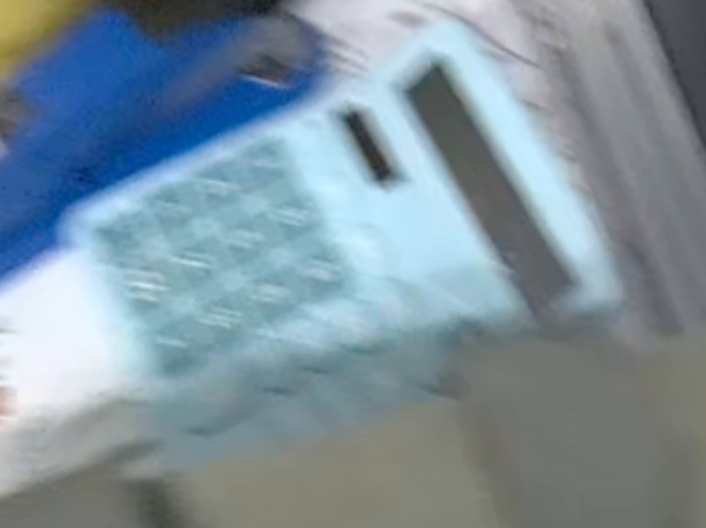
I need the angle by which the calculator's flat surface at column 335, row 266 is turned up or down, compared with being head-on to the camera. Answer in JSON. {"direction": "up", "degrees": 33}
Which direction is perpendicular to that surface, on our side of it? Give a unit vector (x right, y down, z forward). (-0.20, -0.53, -0.82)
